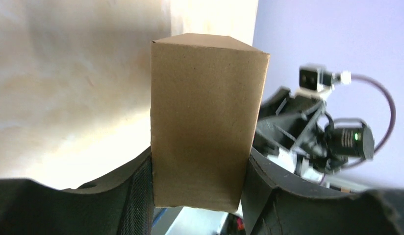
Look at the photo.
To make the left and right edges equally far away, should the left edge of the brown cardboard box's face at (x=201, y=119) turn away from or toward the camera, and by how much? 0°
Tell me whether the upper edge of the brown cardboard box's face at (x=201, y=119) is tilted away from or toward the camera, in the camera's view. Toward the camera
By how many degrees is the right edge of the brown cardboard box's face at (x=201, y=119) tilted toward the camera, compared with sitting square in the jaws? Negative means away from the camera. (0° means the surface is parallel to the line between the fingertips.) 0
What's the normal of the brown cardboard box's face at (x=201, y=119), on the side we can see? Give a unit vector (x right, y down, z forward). x=0.00, y=0.38, z=-0.92
